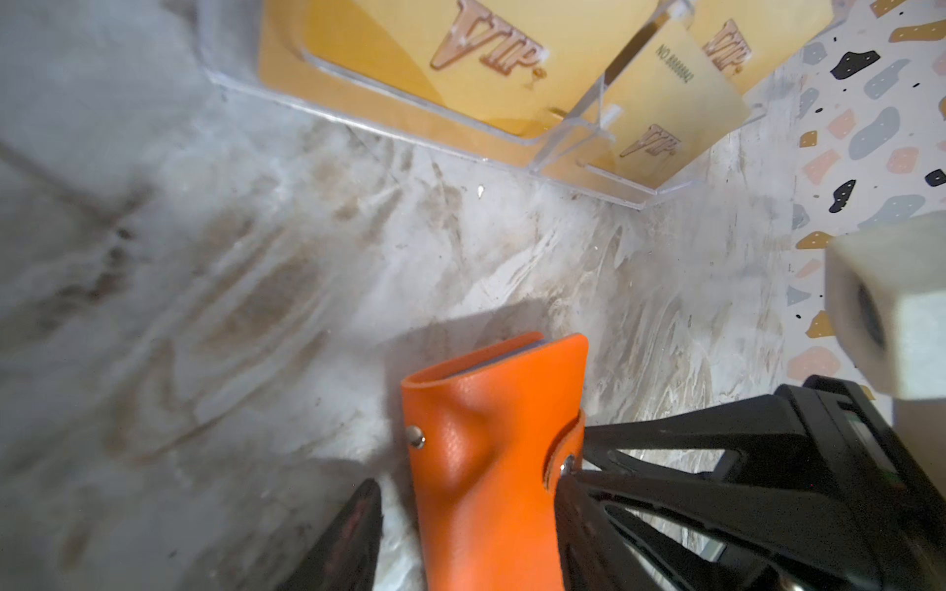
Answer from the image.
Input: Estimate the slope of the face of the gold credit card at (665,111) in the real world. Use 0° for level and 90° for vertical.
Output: 60°
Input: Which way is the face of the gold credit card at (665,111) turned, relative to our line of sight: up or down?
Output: down
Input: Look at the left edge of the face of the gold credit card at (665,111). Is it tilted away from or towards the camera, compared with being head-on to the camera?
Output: towards the camera
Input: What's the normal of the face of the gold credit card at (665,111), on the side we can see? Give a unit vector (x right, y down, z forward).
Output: (0.31, 0.88, -0.36)
